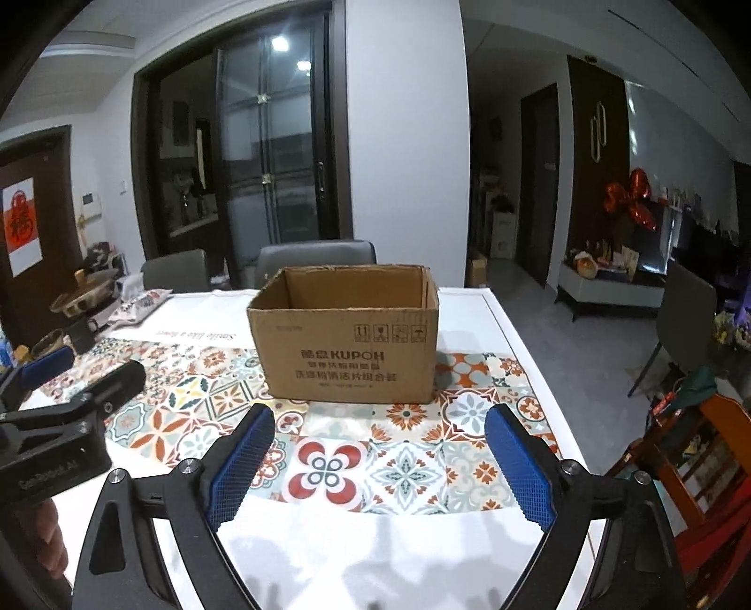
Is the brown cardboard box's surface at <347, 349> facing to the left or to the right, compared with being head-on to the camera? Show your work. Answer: Normal (right, down, forward): (-0.07, 0.47, -0.88)
Result: left
